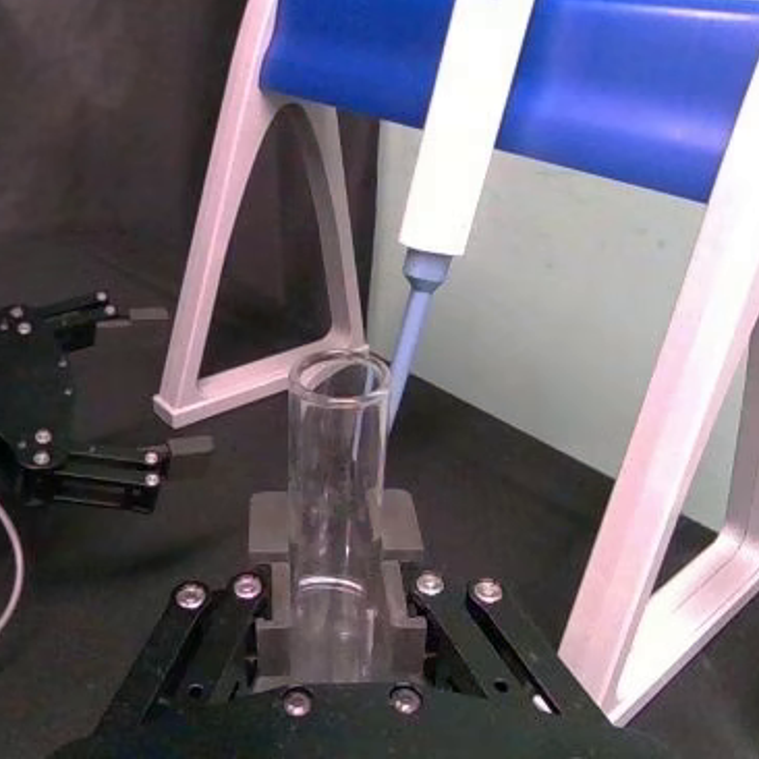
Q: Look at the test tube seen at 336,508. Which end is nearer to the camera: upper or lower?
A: Upper
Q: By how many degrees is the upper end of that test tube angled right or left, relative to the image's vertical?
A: 2 degrees left
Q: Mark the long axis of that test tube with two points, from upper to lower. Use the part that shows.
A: 330,351 and 343,681
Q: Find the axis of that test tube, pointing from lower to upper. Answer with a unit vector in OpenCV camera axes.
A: (-0.02, -0.94, -0.34)
